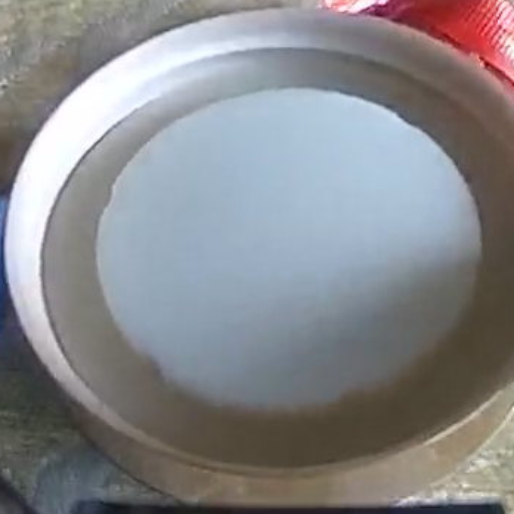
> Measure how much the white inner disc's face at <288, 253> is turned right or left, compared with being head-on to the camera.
5 degrees left
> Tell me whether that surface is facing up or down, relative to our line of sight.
up
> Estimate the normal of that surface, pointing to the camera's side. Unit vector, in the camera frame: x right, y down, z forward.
x=-0.11, y=-0.45, z=-0.89
